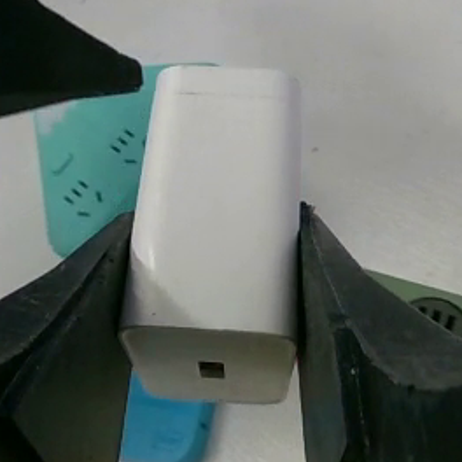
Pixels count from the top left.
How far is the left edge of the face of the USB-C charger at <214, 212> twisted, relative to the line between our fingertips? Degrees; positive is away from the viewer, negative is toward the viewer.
-3
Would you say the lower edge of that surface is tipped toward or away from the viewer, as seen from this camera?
Toward
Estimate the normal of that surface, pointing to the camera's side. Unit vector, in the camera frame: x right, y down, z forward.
x=0.02, y=-0.39, z=-0.92
